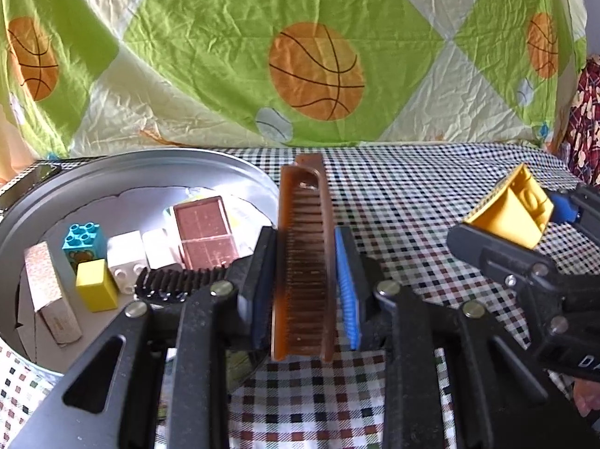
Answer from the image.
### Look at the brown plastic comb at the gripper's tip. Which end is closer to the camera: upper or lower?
the lower end

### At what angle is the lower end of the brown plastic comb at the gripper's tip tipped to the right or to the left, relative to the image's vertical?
1° to the right

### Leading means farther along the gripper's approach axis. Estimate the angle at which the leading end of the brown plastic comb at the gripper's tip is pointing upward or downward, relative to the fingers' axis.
42° upward

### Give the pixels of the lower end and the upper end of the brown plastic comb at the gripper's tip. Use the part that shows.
[307, 362] and [305, 153]

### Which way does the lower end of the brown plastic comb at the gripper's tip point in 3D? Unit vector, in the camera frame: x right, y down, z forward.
(0.00, 0.94, -0.35)

